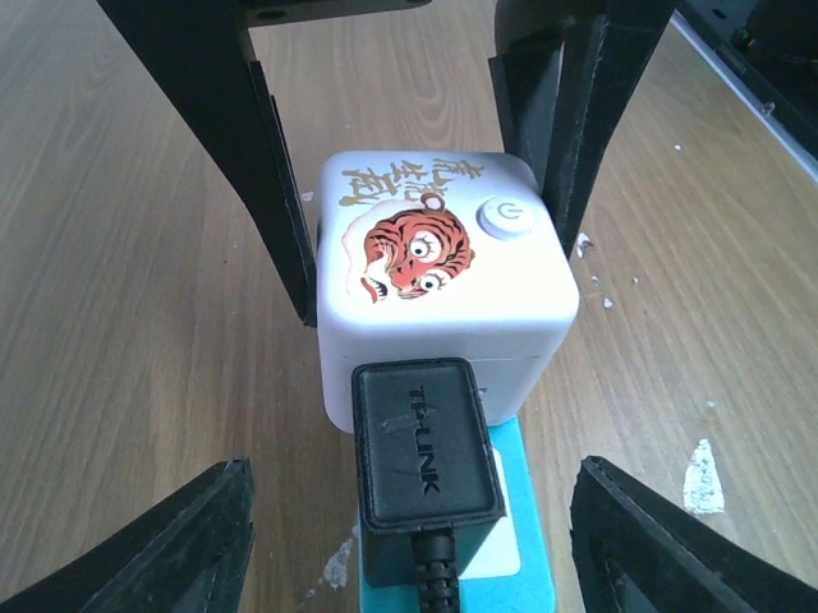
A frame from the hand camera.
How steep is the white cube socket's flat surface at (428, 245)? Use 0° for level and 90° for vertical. 4 deg
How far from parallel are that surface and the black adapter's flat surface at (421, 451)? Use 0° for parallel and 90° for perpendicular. 4 deg
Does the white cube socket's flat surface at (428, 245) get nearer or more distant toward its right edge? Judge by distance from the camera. more distant
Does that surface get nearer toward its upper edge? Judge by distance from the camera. no
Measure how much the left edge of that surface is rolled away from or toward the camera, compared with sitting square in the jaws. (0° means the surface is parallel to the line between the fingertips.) toward by 6 deg
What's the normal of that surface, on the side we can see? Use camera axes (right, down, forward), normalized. (0.09, -0.59, -0.81)
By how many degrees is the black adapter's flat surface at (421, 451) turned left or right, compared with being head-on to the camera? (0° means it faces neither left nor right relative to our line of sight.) right by 3 deg
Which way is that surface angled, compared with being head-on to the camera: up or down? up
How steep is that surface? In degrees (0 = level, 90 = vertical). 2 deg
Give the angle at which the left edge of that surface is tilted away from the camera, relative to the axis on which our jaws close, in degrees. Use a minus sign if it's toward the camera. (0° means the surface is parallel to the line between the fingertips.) -3
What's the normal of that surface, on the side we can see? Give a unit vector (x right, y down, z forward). (0.04, -0.61, -0.79)
